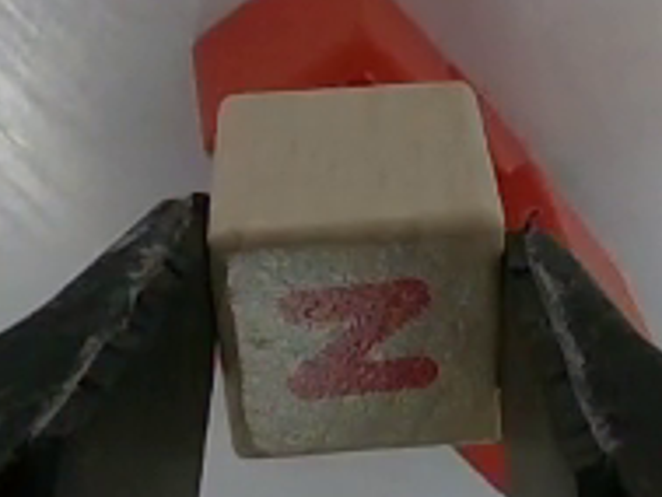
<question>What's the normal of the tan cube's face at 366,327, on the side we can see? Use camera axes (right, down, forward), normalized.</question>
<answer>[0.06, 0.57, -0.82]</answer>
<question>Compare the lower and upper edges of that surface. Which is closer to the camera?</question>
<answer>The upper edge</answer>
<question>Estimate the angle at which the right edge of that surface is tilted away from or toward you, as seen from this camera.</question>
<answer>Away from me by 6 degrees</answer>
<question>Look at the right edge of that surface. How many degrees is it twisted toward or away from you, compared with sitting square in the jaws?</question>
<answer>Away from me by 7 degrees</answer>
